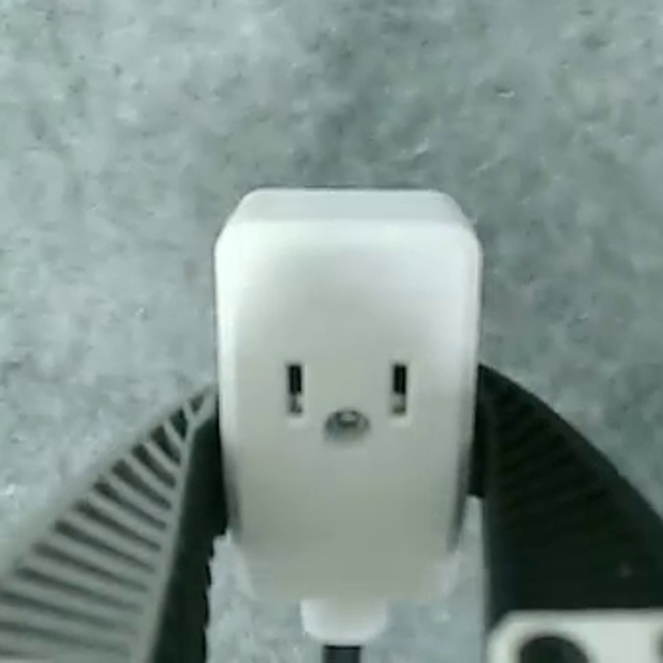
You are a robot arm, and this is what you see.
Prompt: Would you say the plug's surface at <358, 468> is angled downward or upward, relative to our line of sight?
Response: down

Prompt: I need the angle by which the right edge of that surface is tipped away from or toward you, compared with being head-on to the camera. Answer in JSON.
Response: {"direction": "toward", "degrees": 1}

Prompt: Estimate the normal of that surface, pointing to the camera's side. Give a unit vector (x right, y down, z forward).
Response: [-0.04, 0.47, -0.88]

